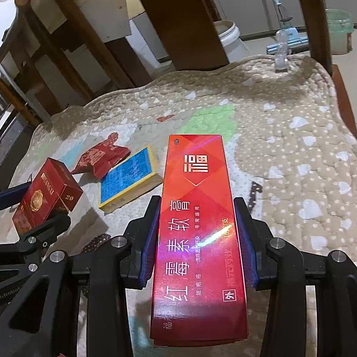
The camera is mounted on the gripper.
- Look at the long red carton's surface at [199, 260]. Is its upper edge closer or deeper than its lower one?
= deeper
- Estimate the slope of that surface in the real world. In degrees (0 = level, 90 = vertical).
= 28°
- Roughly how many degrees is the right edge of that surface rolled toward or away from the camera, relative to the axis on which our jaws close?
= 0°
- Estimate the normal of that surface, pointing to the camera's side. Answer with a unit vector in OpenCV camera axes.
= [-0.04, -0.68, -0.73]
